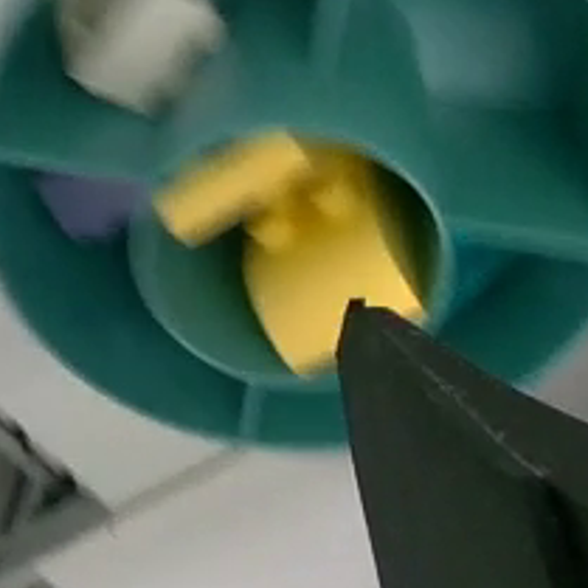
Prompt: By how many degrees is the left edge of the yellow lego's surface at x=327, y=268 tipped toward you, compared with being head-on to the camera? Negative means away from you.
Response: -20

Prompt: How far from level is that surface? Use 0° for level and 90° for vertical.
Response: 36°.

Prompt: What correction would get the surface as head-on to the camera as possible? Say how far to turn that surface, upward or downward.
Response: Turn it up by 3°.

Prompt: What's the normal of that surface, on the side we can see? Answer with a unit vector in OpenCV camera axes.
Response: x=-0.36, y=0.07, z=-0.93

